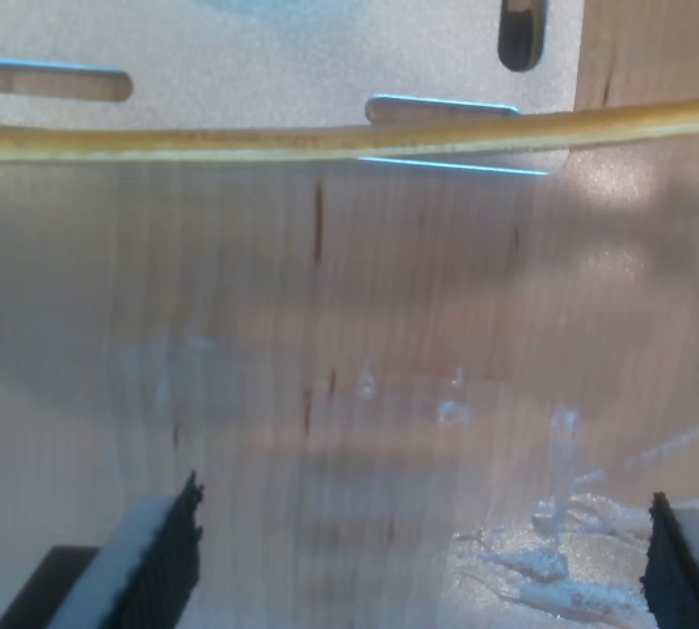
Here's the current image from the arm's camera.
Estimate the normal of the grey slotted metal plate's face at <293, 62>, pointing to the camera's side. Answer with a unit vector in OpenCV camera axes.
x=-0.06, y=0.15, z=-0.99
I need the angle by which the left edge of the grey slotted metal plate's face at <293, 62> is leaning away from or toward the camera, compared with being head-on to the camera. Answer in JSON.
{"direction": "away", "degrees": 7}
